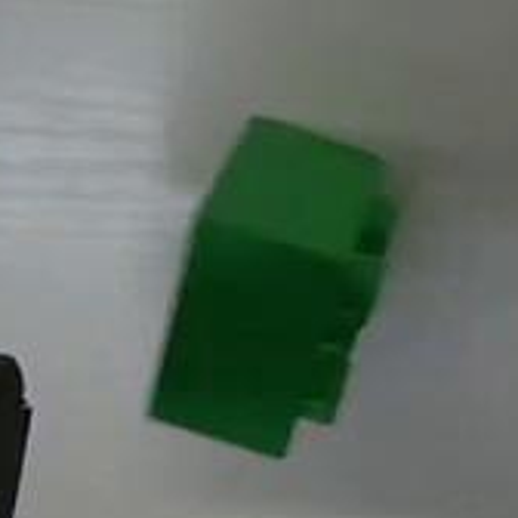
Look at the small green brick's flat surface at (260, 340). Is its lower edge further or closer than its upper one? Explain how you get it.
Normal (right, down, forward): [-0.18, 0.43, -0.88]
Result: Further.
